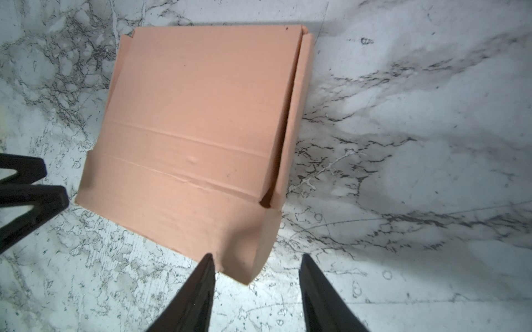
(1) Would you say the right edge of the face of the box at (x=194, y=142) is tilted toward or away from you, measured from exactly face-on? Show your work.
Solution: Normal (right, down, forward): (-0.24, -0.13, -0.96)
Result: toward
